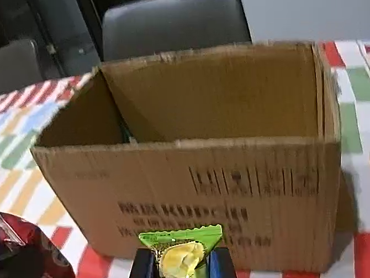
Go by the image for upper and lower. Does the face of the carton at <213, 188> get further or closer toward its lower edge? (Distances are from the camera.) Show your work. Normal (right, down, forward): (-0.25, 0.63, -0.73)
Result: Further
